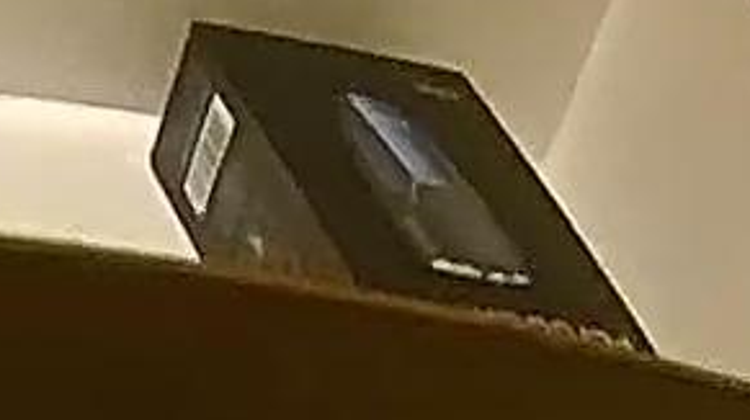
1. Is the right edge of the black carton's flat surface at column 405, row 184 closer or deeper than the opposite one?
Deeper
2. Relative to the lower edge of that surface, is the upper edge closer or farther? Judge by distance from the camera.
Farther
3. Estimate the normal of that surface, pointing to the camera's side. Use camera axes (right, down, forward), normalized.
[0.35, -0.80, -0.48]
